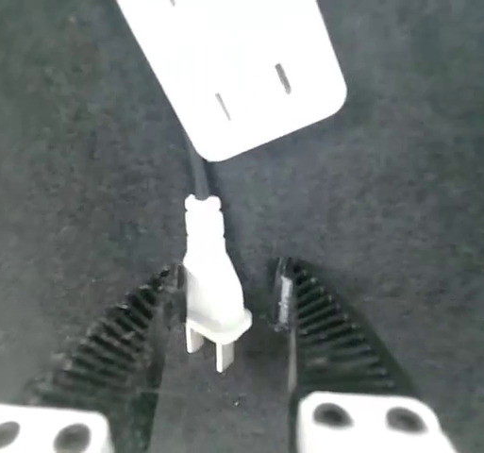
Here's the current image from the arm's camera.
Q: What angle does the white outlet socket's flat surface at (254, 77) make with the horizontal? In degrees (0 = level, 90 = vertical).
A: 5°.
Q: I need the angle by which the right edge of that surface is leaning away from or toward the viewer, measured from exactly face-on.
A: Toward by 7°.
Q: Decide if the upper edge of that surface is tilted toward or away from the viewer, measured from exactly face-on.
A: Toward.
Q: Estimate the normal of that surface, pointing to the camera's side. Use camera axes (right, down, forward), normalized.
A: x=-0.15, y=0.59, z=-0.79
